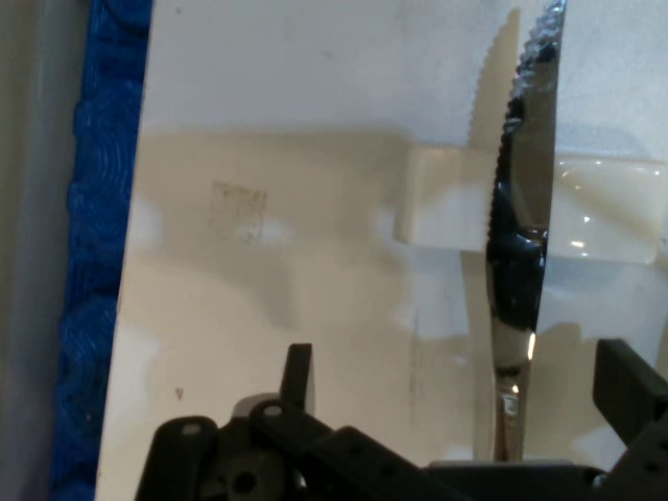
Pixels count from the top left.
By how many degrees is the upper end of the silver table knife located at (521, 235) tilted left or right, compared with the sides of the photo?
5° right.
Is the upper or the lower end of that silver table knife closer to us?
The upper end.
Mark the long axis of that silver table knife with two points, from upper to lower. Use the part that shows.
(543, 1) and (501, 460)
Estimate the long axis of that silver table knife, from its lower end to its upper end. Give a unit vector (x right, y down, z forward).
x=-0.01, y=-0.95, z=-0.32
